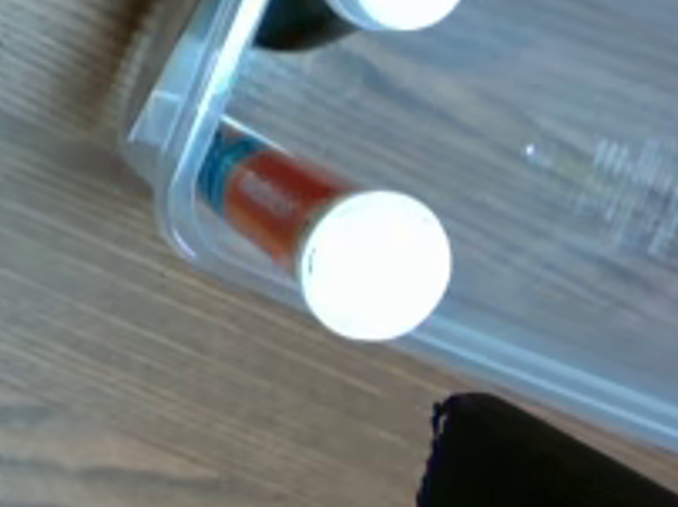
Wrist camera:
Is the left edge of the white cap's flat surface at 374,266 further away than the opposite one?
No.
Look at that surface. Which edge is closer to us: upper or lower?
Upper.
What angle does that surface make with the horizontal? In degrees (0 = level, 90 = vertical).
4°.
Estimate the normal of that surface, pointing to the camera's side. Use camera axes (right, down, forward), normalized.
x=0.37, y=0.27, z=-0.89
